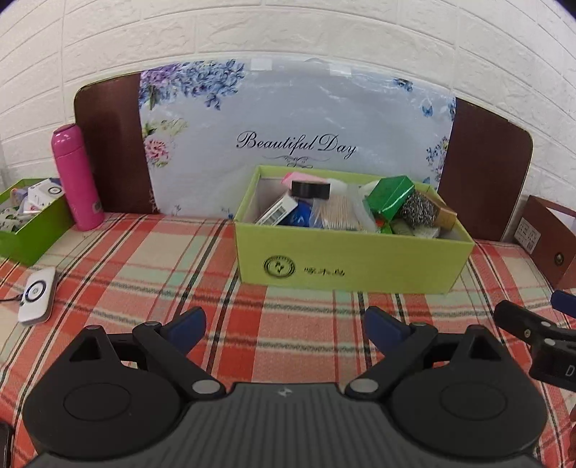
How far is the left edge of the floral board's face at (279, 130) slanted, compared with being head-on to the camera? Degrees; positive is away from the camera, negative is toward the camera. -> 4
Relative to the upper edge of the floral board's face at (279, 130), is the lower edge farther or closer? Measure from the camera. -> farther
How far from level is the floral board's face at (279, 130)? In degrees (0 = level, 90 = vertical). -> 87°
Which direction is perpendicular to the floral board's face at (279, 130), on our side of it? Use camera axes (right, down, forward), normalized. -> x=-0.04, y=0.55, z=-0.84
